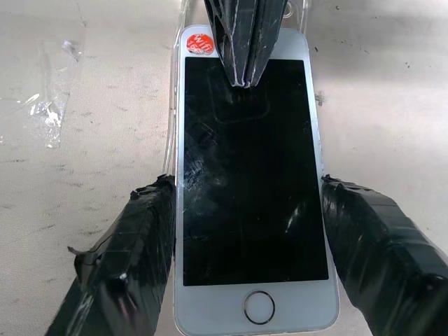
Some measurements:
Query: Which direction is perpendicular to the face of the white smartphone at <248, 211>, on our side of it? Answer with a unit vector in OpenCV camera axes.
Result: [0.06, -0.29, -0.96]
